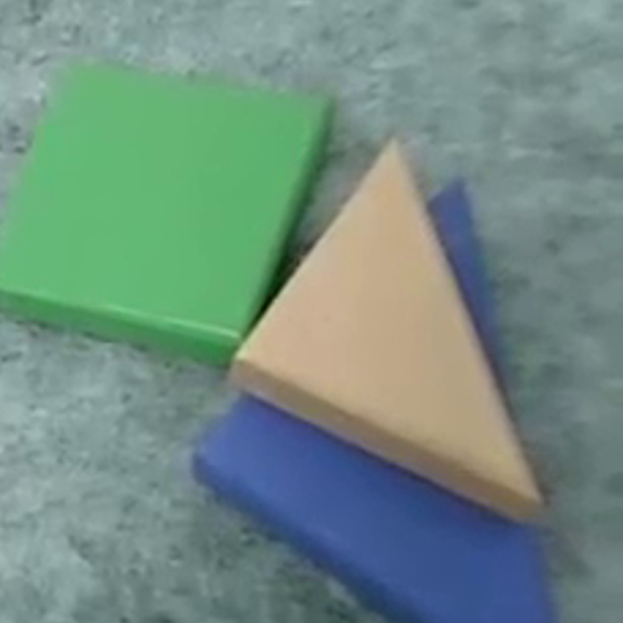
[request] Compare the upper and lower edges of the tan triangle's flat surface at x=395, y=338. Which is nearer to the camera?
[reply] Lower.
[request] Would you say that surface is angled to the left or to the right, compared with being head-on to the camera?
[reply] Right.
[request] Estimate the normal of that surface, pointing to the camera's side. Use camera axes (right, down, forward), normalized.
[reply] x=0.10, y=-0.47, z=-0.88
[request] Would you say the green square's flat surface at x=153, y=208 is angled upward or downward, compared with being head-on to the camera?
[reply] Up.
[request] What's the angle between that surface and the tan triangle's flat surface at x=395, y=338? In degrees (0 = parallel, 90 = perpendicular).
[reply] 2 degrees.
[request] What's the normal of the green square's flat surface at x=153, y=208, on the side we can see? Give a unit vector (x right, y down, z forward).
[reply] x=0.11, y=-0.44, z=-0.89
